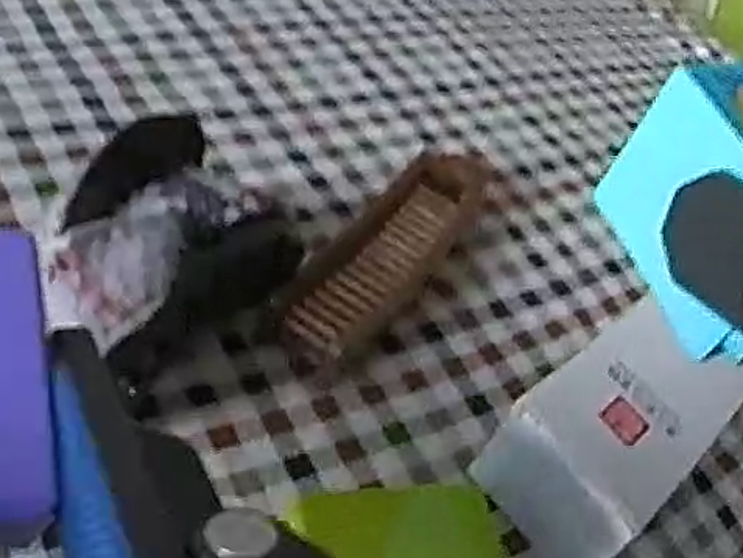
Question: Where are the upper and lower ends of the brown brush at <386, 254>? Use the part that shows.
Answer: <474, 152> and <292, 353>

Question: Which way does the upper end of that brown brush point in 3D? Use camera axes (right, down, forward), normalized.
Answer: (0.44, -0.46, 0.77)

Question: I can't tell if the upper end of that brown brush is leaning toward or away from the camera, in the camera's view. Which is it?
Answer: away

